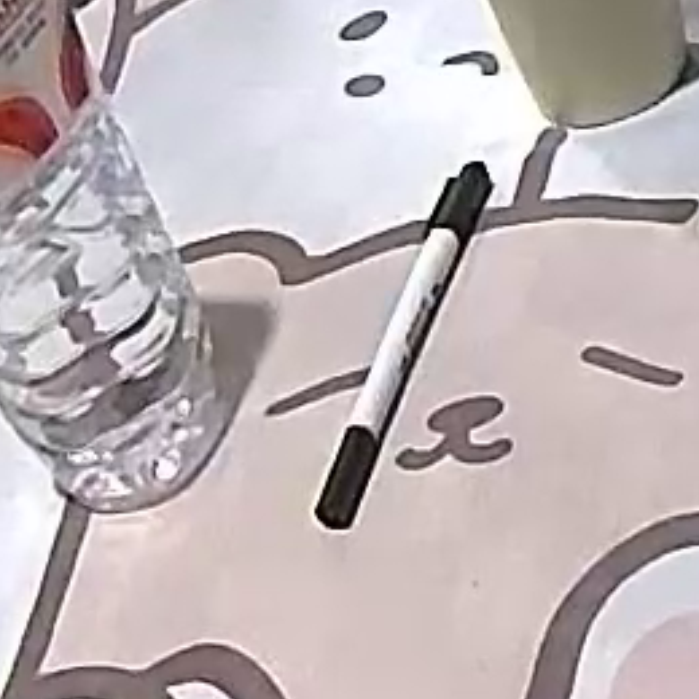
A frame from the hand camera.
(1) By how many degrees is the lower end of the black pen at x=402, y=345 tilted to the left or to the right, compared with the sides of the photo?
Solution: 22° to the left.
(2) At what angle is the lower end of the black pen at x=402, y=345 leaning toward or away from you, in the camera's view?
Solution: 44° toward me.
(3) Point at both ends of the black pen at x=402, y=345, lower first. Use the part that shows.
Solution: x=330, y=531 and x=482, y=161
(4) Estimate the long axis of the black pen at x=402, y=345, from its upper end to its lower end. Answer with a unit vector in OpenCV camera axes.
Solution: x=-0.32, y=0.66, z=-0.68
